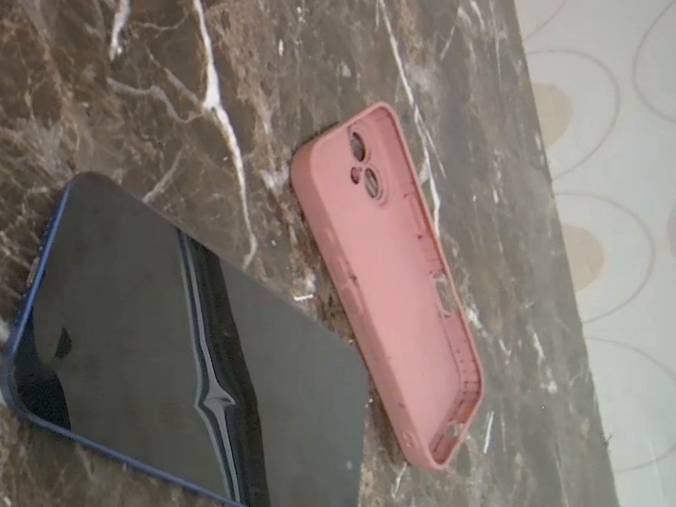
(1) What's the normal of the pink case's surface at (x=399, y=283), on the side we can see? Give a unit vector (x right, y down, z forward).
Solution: (0.87, -0.19, -0.45)
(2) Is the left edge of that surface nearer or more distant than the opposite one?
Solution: Nearer.
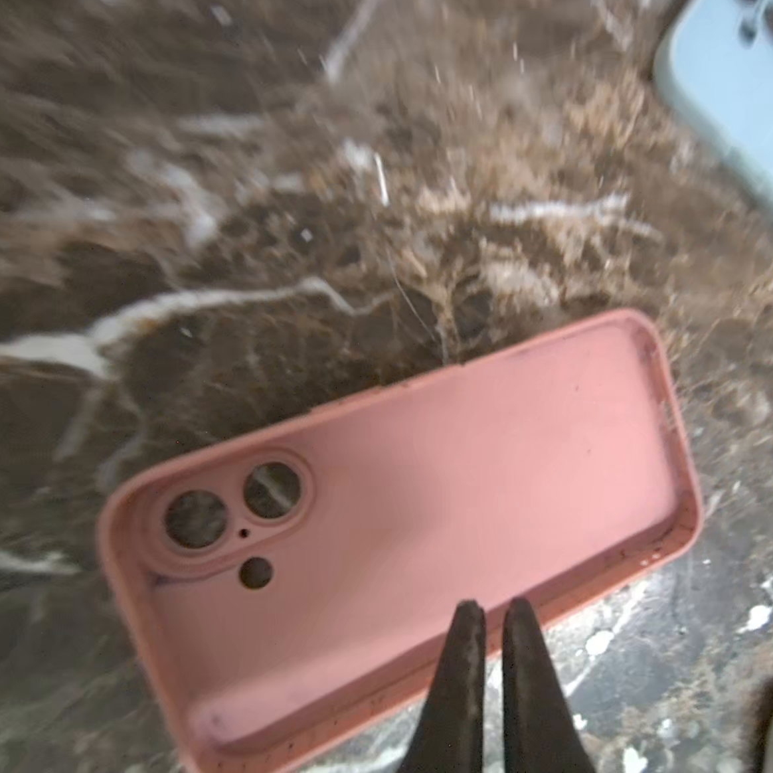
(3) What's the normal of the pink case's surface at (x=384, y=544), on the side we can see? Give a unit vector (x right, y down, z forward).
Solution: (0.05, -0.01, -1.00)
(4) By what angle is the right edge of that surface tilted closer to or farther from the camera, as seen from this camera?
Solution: Farther by 4 deg.
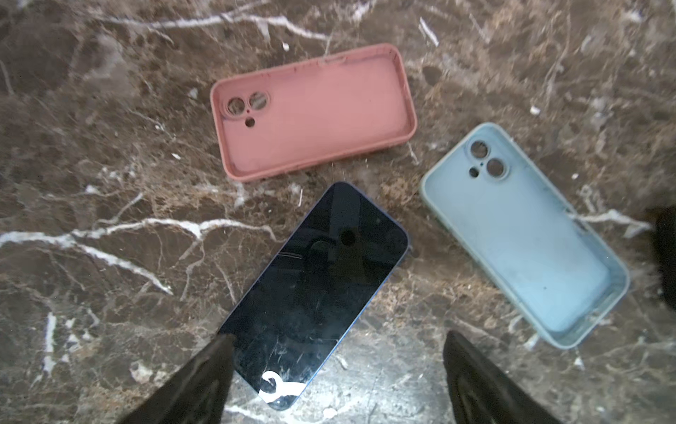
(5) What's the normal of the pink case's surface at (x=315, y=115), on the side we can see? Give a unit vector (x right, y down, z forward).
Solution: (0.00, -0.10, -0.99)
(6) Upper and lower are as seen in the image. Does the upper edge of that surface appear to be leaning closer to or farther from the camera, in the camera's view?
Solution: Farther.
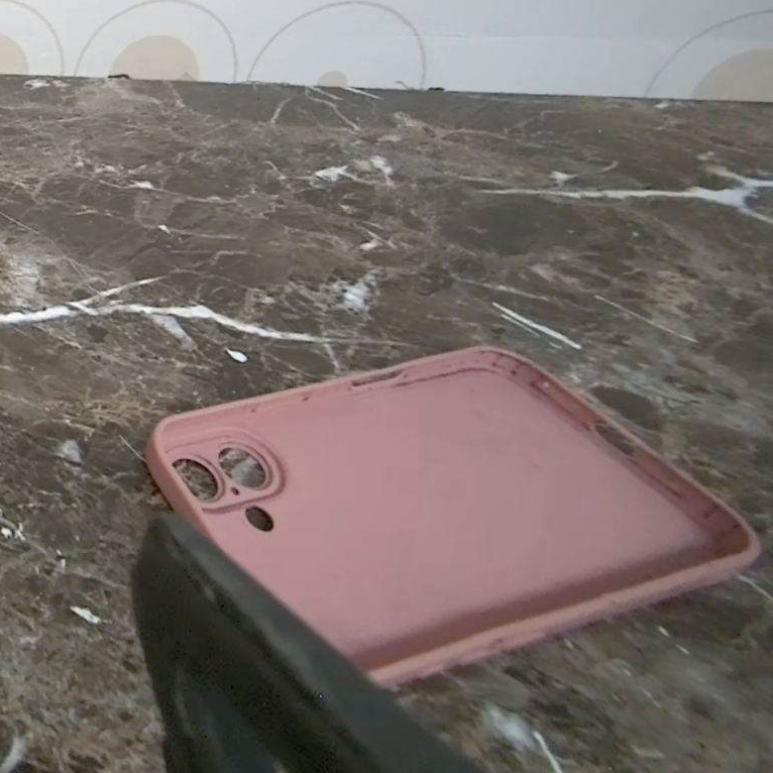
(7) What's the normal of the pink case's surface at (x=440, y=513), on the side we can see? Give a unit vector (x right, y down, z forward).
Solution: (0.40, -0.67, -0.63)
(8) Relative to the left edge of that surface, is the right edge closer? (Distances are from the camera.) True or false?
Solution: False.
